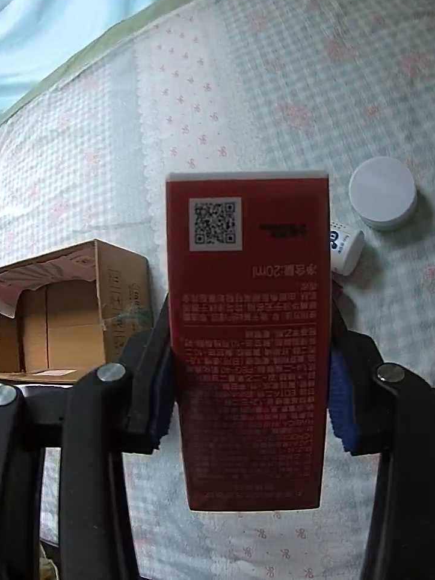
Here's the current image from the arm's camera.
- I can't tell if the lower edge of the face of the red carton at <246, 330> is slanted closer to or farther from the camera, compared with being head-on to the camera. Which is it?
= farther
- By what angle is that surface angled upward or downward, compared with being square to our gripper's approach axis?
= up by 19 degrees
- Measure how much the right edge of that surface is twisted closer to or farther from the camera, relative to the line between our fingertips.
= closer by 3 degrees
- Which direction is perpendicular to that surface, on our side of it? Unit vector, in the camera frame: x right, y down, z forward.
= [-0.13, 0.14, -0.98]
